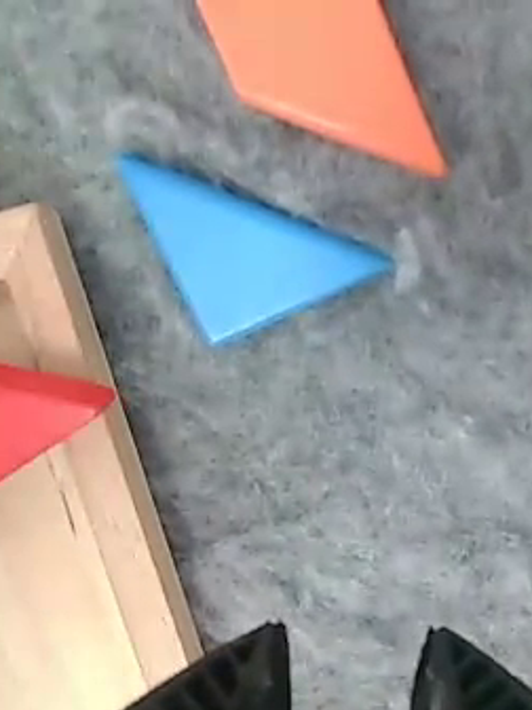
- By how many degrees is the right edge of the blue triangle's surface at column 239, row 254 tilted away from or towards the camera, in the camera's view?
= Towards the camera by 13°
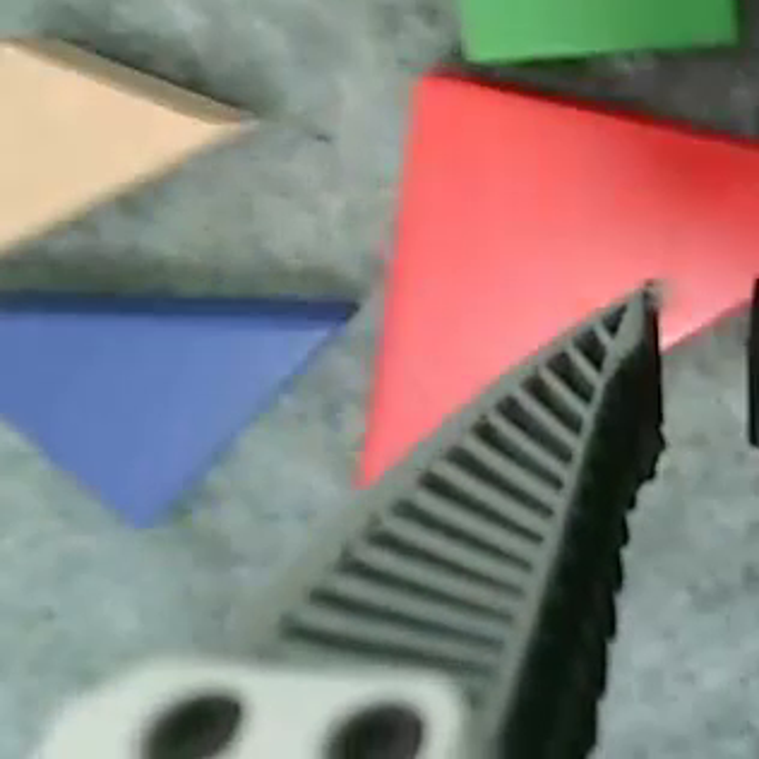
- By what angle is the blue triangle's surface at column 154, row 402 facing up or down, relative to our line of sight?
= Down by 22°
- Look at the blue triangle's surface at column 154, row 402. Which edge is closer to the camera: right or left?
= The right edge
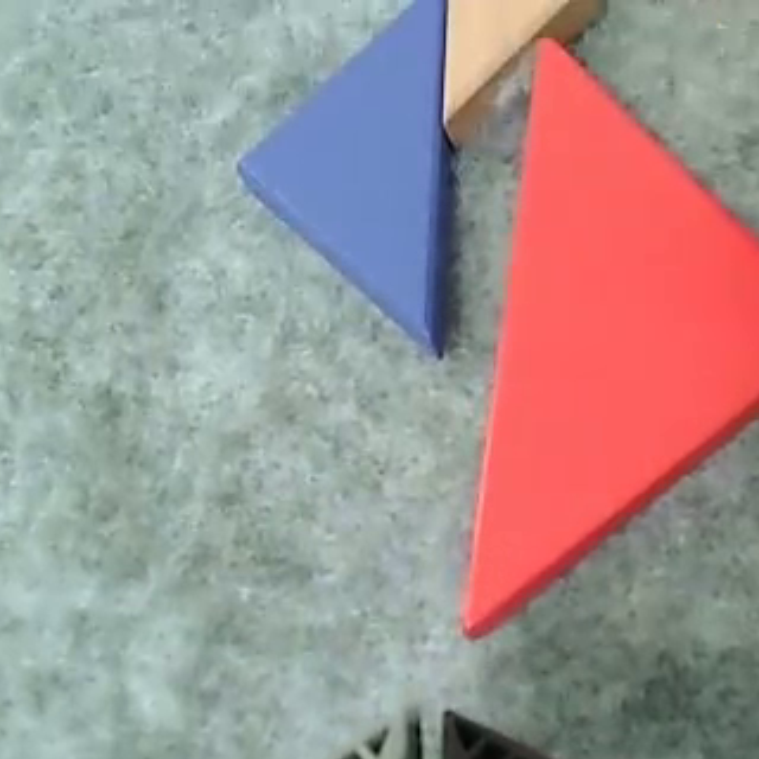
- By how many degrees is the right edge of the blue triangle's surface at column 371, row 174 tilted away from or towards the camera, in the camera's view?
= Towards the camera by 19°
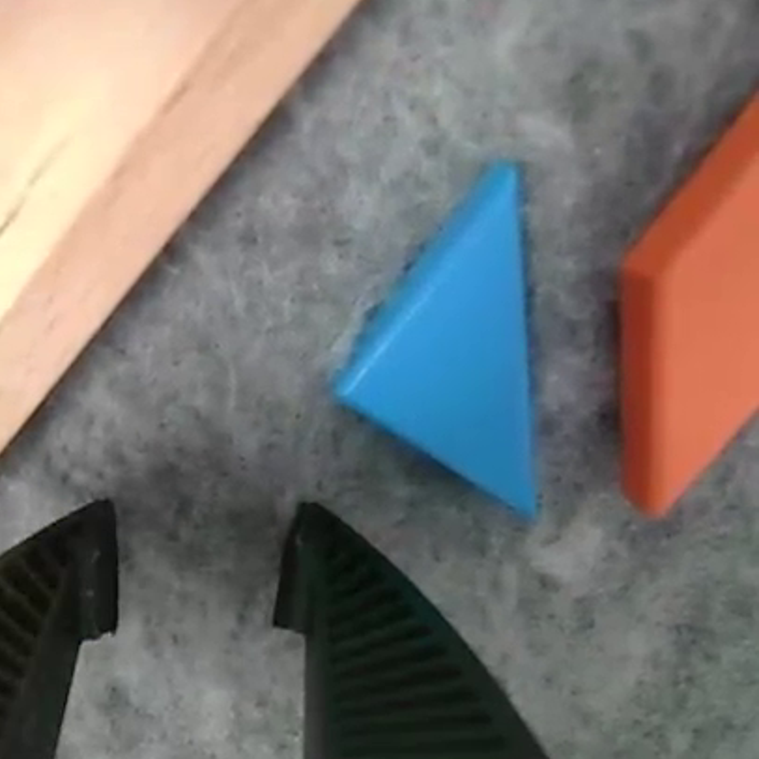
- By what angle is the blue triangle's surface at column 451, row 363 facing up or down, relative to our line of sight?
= Down by 19°
